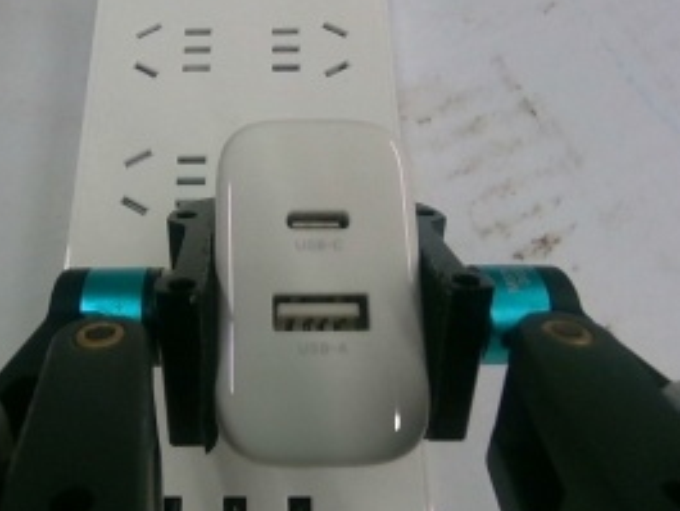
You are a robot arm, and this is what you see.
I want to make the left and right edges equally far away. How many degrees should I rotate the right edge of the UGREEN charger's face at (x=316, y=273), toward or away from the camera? Turn it toward the camera by 4 deg.
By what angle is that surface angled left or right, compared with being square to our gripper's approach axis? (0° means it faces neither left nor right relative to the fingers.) Left by 3 deg.
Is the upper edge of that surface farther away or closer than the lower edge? Farther away.
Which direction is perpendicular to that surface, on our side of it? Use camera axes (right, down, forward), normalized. x=0.11, y=-0.32, z=-0.94
